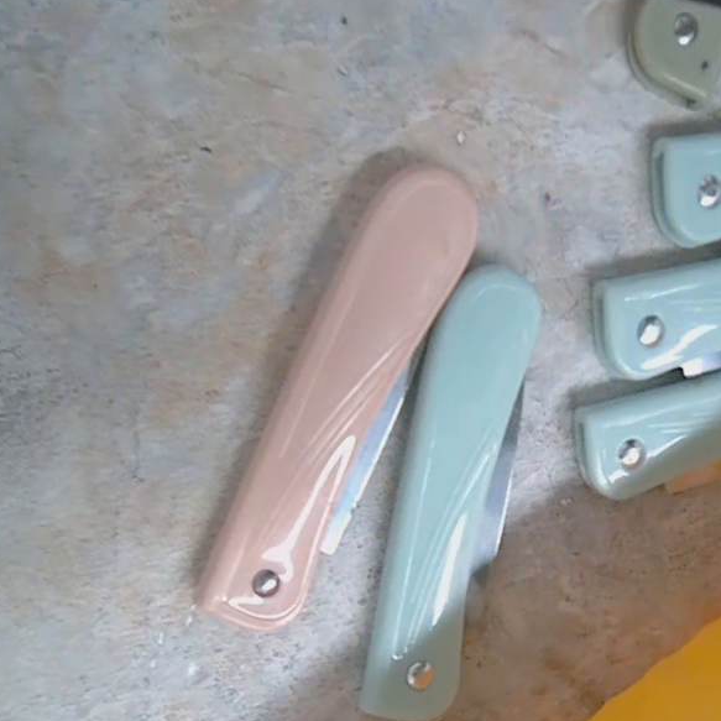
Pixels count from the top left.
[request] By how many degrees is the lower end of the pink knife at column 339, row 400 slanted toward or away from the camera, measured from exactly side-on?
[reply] away by 3°
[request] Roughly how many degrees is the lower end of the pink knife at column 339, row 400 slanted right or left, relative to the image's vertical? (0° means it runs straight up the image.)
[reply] left by 25°
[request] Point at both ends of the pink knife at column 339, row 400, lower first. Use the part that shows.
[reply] column 234, row 624 and column 447, row 170
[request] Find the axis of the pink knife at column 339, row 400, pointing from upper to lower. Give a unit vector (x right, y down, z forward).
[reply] [-0.46, 0.89, 0.01]
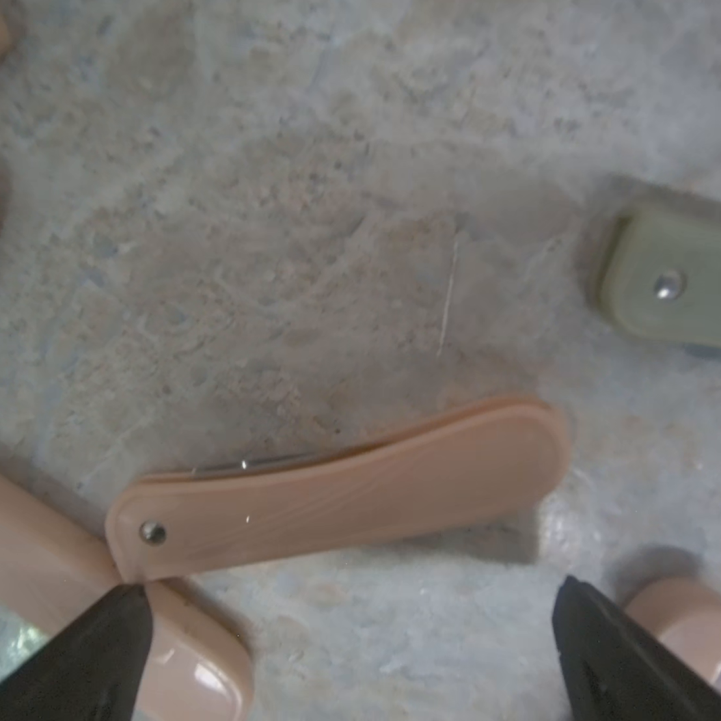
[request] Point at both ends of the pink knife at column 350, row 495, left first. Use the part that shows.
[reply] column 106, row 549 and column 574, row 446
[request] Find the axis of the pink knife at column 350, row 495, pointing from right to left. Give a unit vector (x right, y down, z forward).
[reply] [-0.97, 0.22, 0.07]
